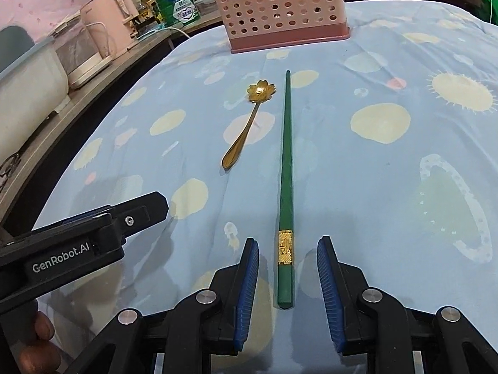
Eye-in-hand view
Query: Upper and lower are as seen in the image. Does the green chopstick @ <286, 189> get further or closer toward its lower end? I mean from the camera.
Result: Closer.
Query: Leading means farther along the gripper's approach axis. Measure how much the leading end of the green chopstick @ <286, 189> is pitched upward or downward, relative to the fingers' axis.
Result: Upward by 32 deg.
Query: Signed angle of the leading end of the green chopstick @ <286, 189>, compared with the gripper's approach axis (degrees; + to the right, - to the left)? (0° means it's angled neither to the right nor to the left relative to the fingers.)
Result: 1
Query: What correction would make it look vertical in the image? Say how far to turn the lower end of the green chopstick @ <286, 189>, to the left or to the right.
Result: Turn it to the right by 1 deg.
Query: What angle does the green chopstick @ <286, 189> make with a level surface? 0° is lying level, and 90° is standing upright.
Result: 2 deg.
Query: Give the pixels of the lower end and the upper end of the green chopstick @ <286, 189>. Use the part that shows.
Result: <284, 309> and <288, 70>
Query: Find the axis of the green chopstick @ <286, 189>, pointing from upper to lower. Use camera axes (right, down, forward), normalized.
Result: x=-0.11, y=0.74, z=-0.67
